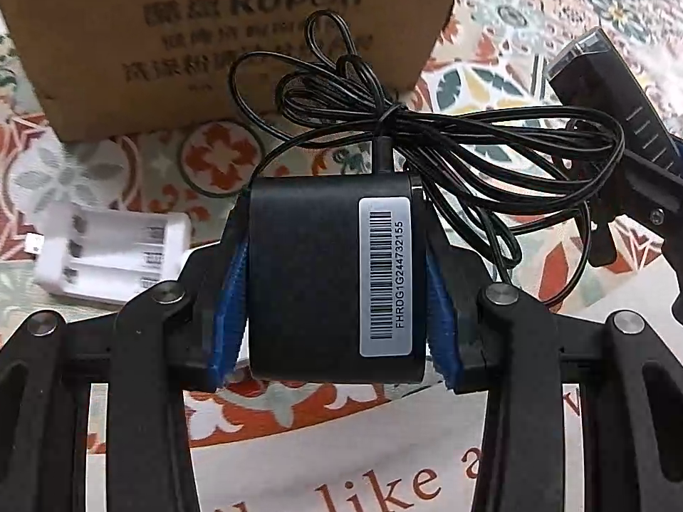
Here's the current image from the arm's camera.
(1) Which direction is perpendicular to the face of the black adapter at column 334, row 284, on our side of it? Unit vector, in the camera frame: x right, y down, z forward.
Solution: (-0.09, 0.04, -1.00)
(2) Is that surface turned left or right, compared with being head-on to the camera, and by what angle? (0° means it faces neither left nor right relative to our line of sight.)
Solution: Left by 6°.
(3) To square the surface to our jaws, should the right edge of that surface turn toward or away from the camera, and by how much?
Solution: Turn it away from the camera by 7°.
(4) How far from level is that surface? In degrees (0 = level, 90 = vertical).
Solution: 27°.
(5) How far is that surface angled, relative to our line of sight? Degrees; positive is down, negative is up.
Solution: 6
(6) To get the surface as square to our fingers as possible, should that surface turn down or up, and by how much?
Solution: Turn it down by 33°.
